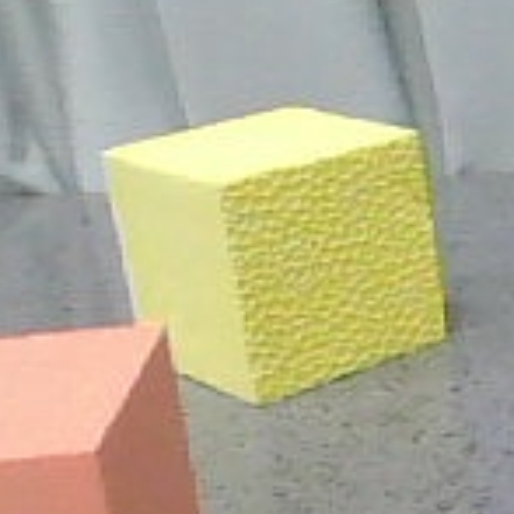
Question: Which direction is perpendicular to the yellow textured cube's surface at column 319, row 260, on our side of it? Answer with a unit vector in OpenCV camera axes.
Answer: [0.50, 0.17, -0.85]

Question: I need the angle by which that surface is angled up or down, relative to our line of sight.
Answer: 12 degrees down.

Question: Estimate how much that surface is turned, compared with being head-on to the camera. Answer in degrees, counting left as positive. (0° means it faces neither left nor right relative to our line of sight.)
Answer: -32

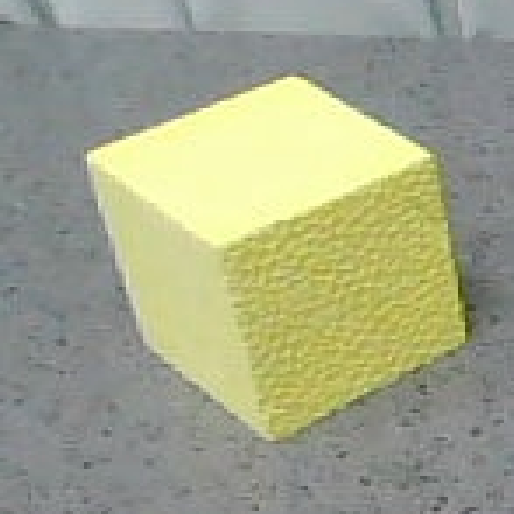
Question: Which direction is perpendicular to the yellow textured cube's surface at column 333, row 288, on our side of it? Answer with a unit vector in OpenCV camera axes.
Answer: [0.50, 0.37, -0.78]

